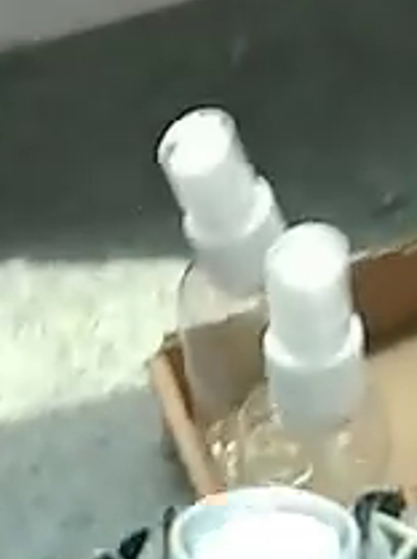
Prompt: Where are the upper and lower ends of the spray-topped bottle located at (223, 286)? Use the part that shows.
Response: (224, 107) and (221, 461)

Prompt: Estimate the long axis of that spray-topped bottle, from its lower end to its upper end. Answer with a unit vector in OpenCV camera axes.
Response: (0.00, -0.70, -0.71)

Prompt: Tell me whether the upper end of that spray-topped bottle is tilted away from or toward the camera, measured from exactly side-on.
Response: toward

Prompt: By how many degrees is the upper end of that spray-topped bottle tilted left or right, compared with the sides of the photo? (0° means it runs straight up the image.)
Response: 0°

